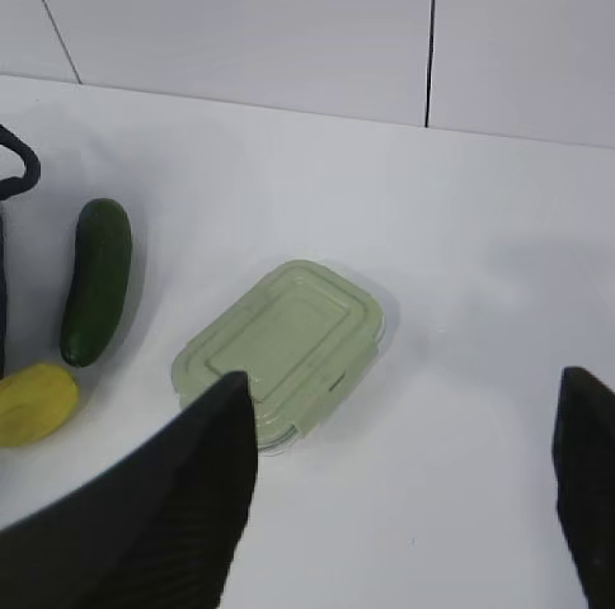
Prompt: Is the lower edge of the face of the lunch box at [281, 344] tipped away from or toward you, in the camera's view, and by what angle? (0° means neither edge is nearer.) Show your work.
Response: Normal (right, down, forward): [-0.10, -0.58, -0.81]
Result: Toward me by 32 deg

